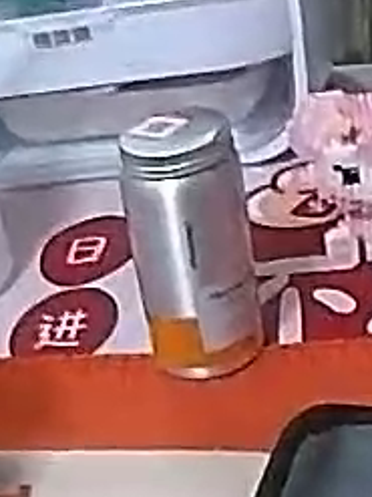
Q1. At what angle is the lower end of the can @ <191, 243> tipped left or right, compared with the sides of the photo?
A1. 10° right

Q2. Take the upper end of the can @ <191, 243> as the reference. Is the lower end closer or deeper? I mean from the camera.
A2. Deeper

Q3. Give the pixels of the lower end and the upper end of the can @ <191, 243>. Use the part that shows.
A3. <217, 376> and <168, 110>

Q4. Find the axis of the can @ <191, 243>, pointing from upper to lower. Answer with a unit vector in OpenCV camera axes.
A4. x=0.18, y=0.88, z=0.44

